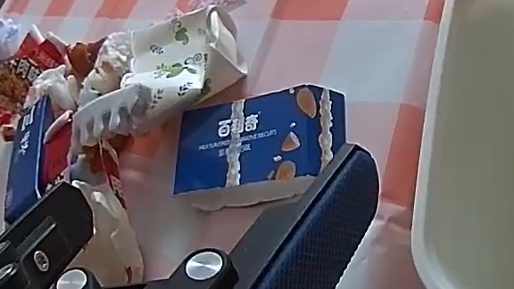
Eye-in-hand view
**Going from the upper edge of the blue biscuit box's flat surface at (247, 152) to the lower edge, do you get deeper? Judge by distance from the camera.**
no

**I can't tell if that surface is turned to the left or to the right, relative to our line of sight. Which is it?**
to the left

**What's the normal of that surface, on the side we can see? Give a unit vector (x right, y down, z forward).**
(-0.51, -0.46, -0.72)

